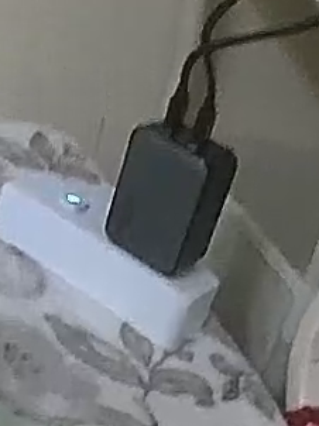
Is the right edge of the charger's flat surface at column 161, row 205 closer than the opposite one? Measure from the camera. yep
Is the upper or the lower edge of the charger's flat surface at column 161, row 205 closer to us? upper
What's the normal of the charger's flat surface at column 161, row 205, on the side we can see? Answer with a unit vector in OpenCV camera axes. [-0.43, 0.26, -0.86]
